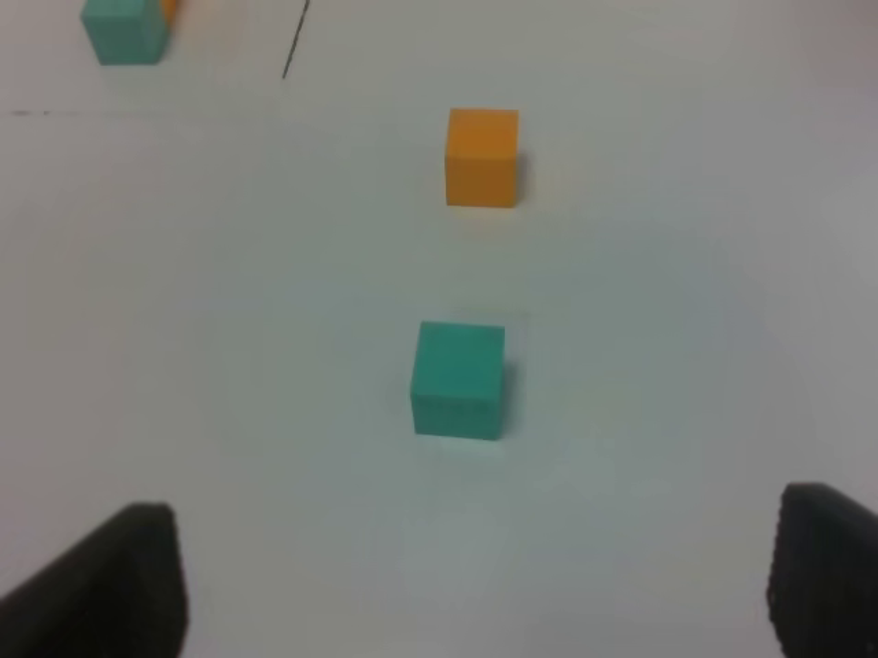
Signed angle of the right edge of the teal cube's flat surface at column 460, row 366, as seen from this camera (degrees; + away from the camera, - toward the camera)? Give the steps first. Normal (right, down, forward): x=-0.05, y=-0.55, z=-0.83
Result: -2
